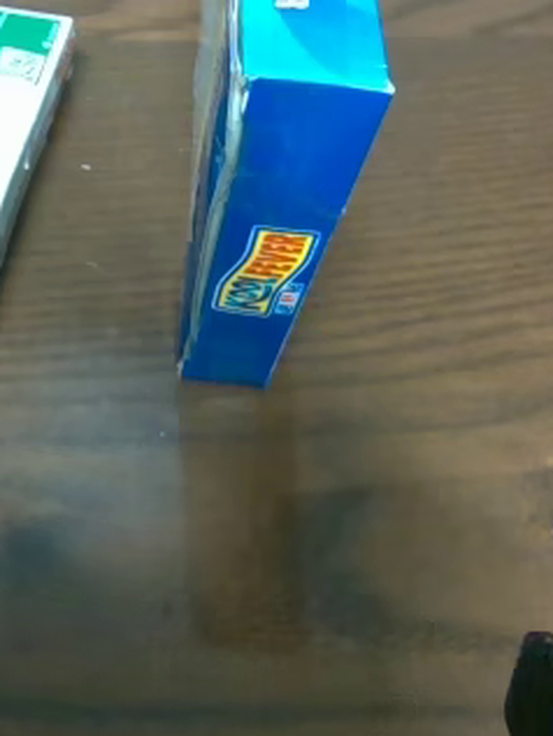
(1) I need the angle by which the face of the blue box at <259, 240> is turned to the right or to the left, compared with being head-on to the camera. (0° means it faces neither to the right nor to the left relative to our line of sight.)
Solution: left by 3°
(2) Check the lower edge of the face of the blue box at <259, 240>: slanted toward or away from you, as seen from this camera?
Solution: away
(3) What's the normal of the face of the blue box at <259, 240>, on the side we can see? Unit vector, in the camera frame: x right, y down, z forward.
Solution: [-0.03, 0.87, -0.49]
